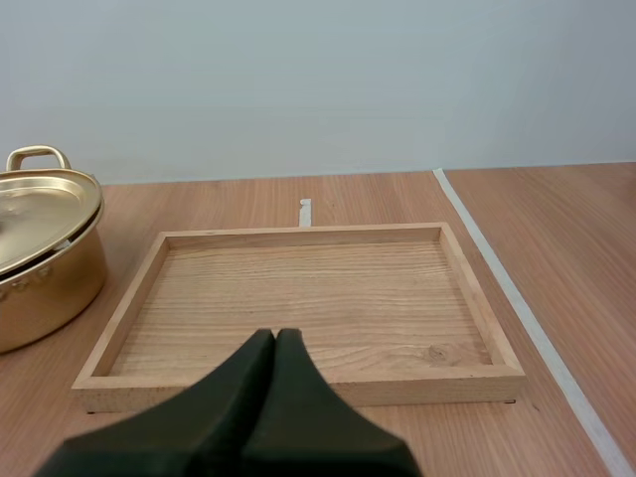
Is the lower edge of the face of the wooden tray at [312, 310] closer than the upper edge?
yes
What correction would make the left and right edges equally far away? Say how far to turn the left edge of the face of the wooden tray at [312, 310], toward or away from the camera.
turn it 4° toward the camera
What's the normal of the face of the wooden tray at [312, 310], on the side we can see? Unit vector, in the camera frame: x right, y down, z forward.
x=-0.04, y=-0.80, z=-0.59
